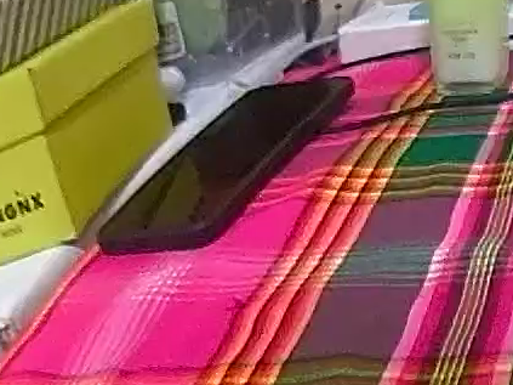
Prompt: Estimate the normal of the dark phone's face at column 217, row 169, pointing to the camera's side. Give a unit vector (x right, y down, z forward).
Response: (-0.30, -0.86, -0.40)

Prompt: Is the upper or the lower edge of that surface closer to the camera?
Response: lower

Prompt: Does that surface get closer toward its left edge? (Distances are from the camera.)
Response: no

